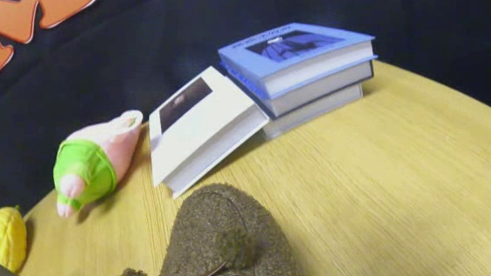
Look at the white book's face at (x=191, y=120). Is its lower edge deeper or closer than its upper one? Closer
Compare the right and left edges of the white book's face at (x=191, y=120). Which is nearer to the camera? The right edge
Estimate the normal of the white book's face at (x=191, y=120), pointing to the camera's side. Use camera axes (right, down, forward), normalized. (-0.56, -0.62, -0.55)
